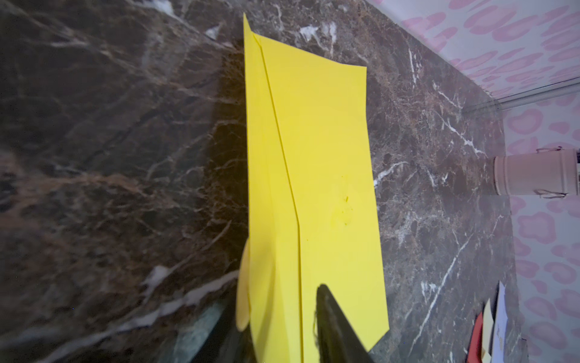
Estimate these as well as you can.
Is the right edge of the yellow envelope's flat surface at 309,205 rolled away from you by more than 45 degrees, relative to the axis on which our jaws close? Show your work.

Normal (right, down, forward): x=0.62, y=-0.07, z=-0.78
Line between the fingertips: x=1.00, y=0.00, z=0.03
Result: no

